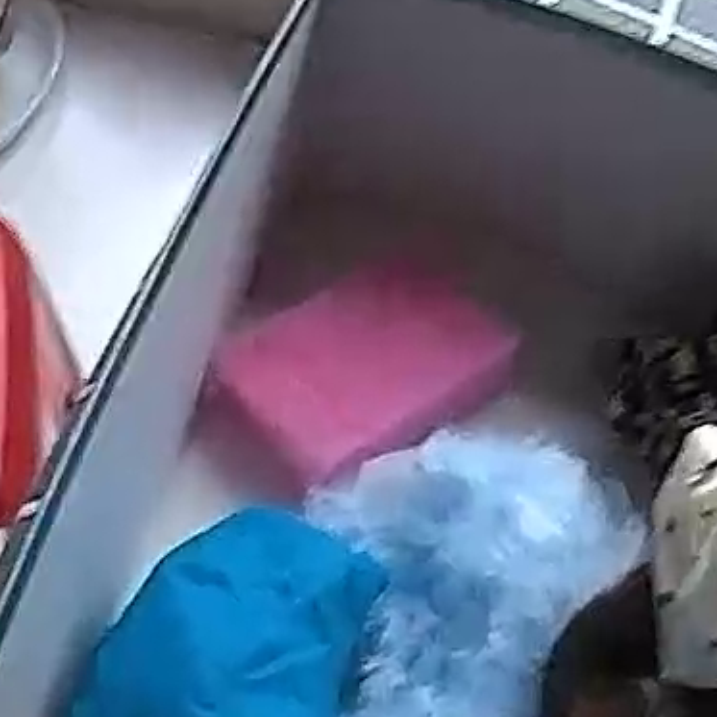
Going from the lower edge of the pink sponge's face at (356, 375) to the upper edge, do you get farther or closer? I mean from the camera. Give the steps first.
Normal (right, down, forward): x=0.09, y=-0.58, z=-0.81
Result: Farther

